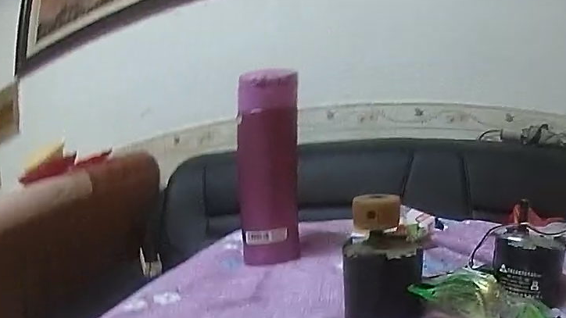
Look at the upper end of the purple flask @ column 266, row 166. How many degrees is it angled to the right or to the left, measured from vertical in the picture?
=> 0 deg
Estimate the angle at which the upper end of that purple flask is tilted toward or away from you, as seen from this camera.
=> toward me by 1 deg
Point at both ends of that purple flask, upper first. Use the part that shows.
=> column 270, row 69 and column 269, row 265
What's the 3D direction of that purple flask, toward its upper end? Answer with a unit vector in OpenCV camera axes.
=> [-0.04, -1.00, -0.01]
